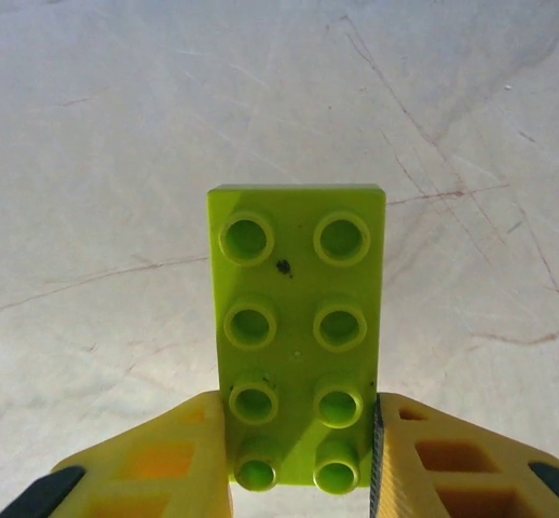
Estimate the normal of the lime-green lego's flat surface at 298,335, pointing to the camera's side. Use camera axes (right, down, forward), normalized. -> x=-0.09, y=0.21, z=-0.97
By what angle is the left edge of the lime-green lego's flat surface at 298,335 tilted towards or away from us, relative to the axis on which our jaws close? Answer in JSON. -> {"direction": "away", "degrees": 2}
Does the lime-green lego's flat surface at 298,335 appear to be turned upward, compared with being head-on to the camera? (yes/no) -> no
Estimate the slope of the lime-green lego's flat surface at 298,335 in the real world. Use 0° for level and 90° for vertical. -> 2 degrees
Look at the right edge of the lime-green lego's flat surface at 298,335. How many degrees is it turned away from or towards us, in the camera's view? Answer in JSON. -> {"direction": "towards", "degrees": 3}
